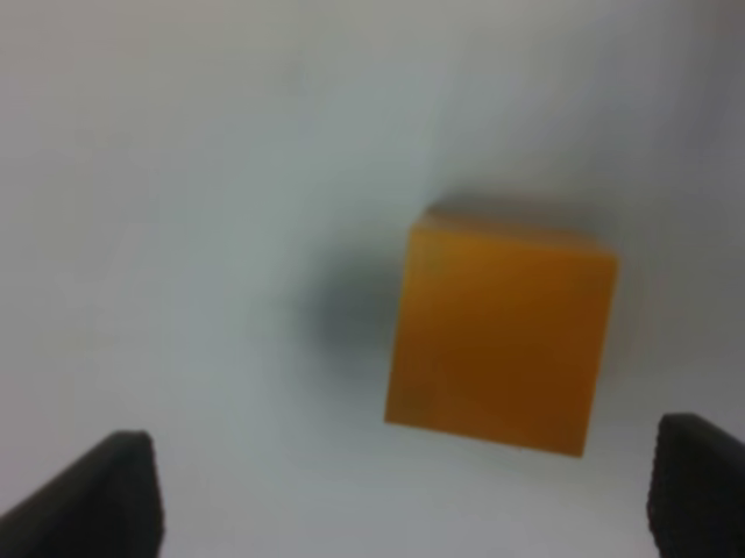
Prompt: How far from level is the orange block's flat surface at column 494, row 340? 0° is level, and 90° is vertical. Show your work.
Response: Normal (right, down, forward): [-0.14, 0.13, -0.98]
Up: [-0.11, 0.12, -0.99]
Result: 2°.

